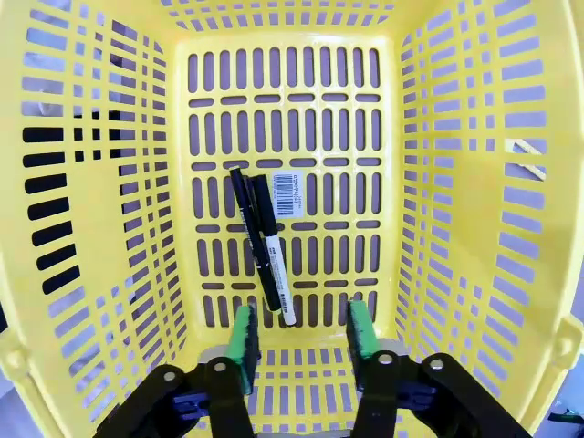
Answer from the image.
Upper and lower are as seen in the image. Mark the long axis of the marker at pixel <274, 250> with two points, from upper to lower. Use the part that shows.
<257, 176> and <291, 325>

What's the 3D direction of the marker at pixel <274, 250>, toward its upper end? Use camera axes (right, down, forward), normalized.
x=-0.20, y=-0.96, z=-0.18

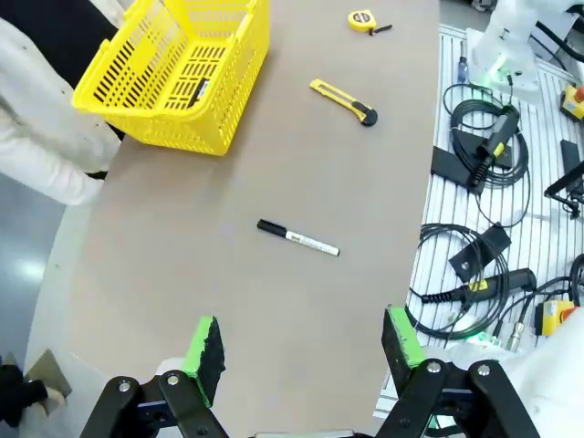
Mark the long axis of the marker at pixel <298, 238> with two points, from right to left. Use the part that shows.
<339, 253> and <257, 223>

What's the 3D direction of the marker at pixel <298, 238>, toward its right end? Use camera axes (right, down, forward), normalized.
x=0.93, y=0.34, z=-0.15

